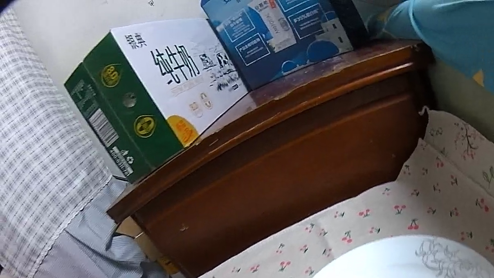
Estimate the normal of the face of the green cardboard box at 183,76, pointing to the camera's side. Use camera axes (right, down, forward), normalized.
x=0.83, y=-0.39, z=-0.39

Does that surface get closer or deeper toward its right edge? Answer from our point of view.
Deeper.

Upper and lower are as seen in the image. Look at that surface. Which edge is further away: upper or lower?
Upper.

